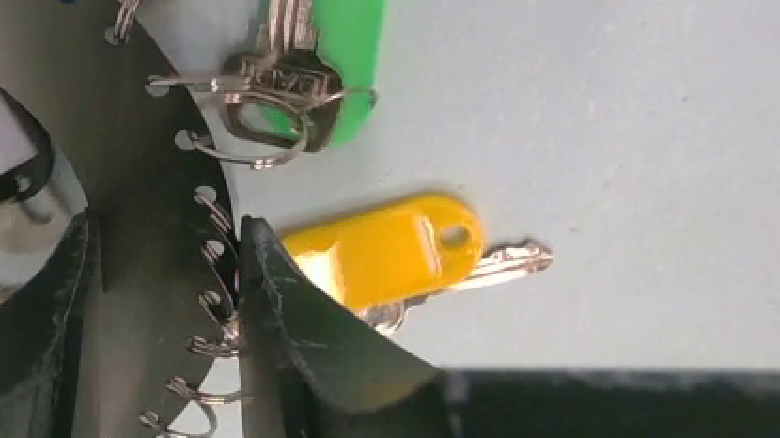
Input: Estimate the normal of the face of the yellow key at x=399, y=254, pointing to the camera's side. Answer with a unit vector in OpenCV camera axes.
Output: [0.15, 0.45, -0.88]
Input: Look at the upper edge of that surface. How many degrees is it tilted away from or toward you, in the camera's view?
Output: toward by 30 degrees
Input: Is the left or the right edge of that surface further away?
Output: right
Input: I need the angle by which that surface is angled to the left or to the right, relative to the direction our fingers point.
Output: left by 6 degrees
